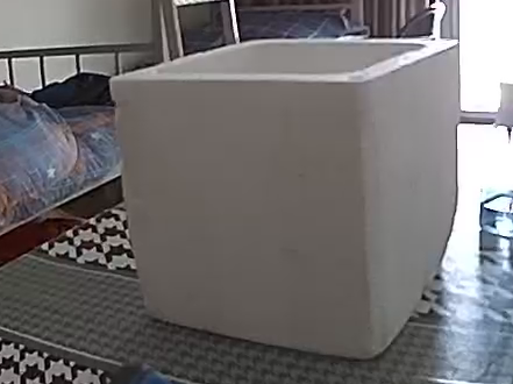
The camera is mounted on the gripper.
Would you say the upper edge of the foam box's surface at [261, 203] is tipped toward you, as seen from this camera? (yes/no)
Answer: yes
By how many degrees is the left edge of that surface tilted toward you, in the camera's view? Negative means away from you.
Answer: -32
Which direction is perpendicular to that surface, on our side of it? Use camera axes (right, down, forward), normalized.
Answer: [-0.51, 0.31, -0.80]
